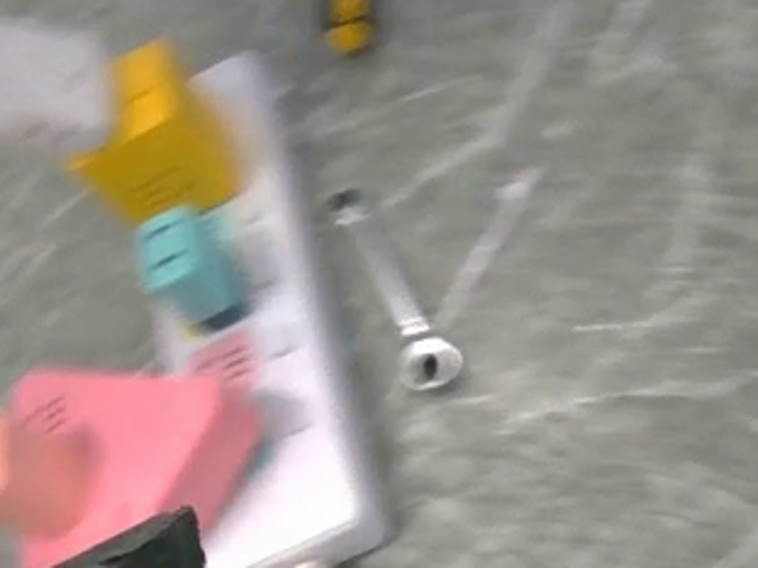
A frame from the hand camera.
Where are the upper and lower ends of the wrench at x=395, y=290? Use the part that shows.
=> x=347, y=189 and x=442, y=388
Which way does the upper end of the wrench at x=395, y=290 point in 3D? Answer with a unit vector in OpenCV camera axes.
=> x=-0.31, y=-0.67, z=0.67
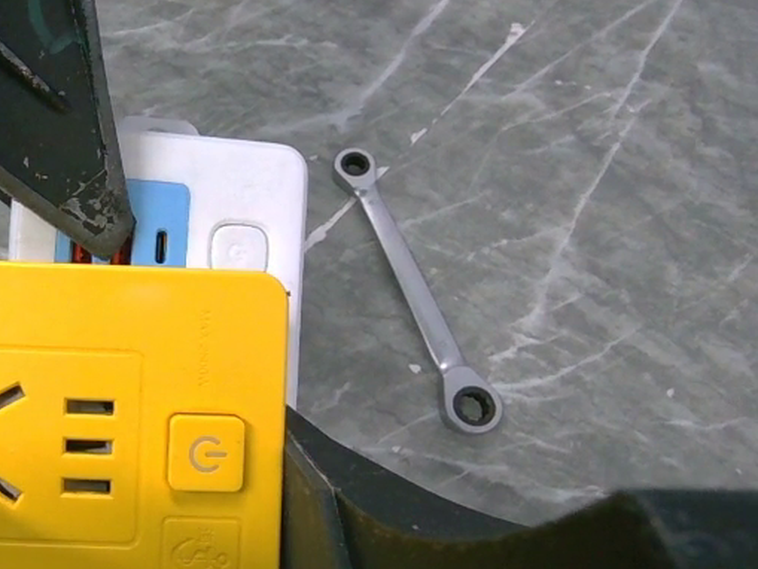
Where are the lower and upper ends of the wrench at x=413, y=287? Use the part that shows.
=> x=484, y=432 and x=346, y=149
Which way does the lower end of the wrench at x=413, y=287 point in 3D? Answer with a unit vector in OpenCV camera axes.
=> x=0.39, y=0.87, z=-0.30
